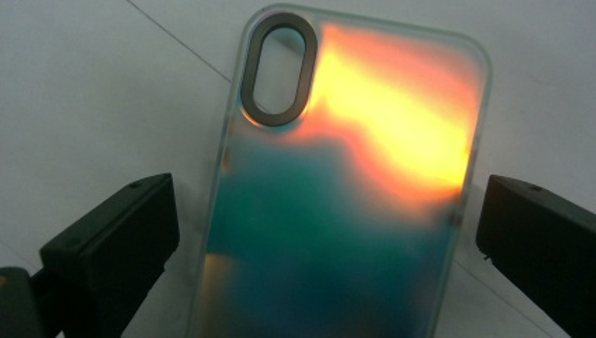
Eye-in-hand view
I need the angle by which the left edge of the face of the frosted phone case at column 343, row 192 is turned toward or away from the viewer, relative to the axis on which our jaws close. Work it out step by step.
Normal (right, down, forward): (-0.03, 0.08, -1.00)
Line between the fingertips: (1.00, 0.01, 0.01)
Result: 2° away from the viewer
